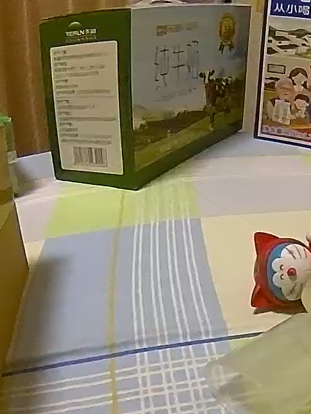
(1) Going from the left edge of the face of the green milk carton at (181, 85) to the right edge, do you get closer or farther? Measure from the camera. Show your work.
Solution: Normal (right, down, forward): [0.84, 0.17, -0.52]
Result: Farther.
